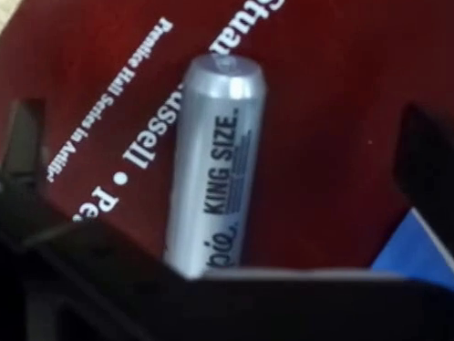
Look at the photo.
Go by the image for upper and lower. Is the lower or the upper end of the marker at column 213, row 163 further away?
Lower
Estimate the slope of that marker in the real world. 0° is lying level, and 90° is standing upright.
2°
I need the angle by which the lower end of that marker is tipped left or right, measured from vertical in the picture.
7° left
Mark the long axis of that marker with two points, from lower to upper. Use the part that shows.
column 199, row 279 and column 226, row 52
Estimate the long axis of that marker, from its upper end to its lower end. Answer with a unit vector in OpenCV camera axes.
x=-0.13, y=0.89, z=0.45
